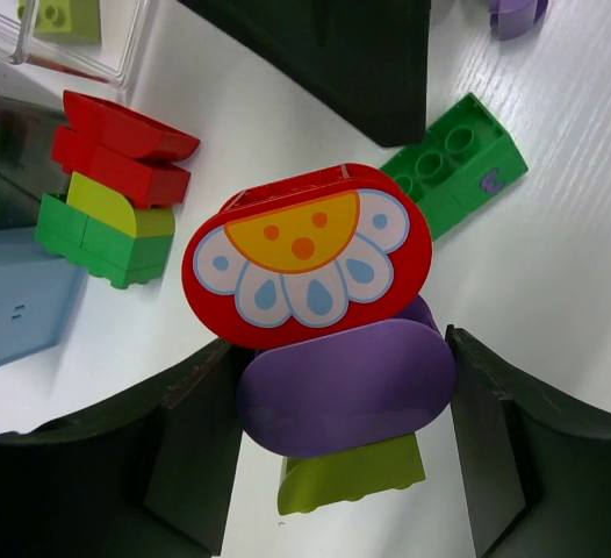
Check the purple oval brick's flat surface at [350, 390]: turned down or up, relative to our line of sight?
down
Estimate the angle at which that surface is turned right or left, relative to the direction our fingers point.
right by 8 degrees
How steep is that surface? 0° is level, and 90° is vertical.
23 degrees
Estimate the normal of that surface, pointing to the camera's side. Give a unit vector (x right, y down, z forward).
[-0.02, 0.31, -0.95]
